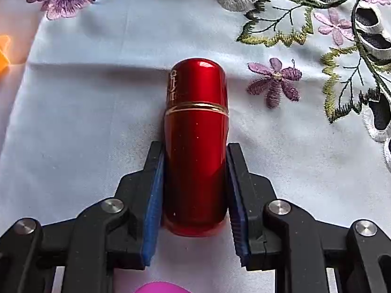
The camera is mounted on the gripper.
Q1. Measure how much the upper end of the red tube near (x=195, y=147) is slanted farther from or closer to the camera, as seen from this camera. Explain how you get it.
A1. Ends: upper (x=192, y=58); lower (x=199, y=236)
Axis, lower to upper (right, down, forward): [-0.04, -0.99, 0.12]
Result: 7° farther

